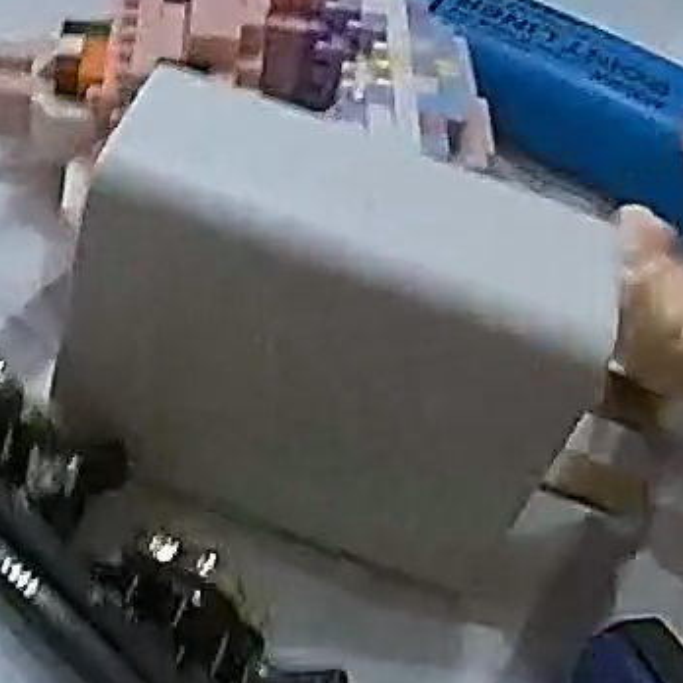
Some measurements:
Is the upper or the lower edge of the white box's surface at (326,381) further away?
Lower.
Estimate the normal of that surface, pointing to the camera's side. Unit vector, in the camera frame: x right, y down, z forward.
[-0.17, 0.60, -0.78]
